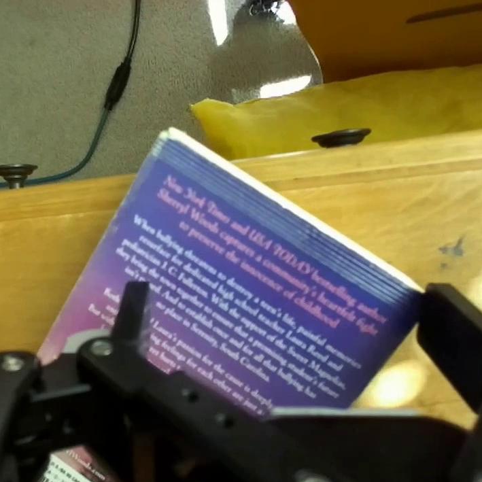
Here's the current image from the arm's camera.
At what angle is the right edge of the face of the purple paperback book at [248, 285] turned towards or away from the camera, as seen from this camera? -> Towards the camera by 2 degrees
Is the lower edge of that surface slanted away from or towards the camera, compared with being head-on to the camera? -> Away from the camera
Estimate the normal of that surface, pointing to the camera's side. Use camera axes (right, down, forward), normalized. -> x=-0.05, y=0.15, z=-0.99
